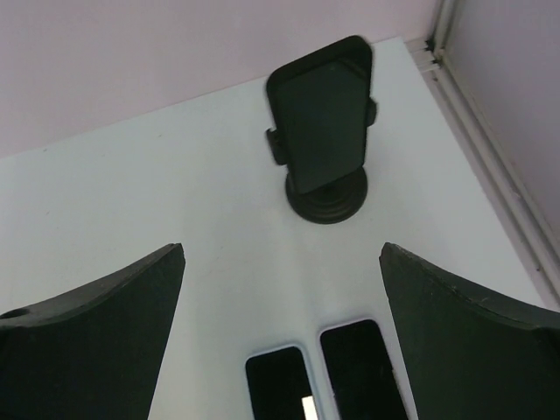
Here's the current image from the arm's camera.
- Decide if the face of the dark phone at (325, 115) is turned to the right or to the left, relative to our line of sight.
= right
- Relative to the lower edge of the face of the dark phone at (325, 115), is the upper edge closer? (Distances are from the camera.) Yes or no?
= yes
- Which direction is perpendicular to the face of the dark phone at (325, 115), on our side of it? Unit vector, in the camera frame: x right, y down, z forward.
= x=0.38, y=0.80, z=-0.46
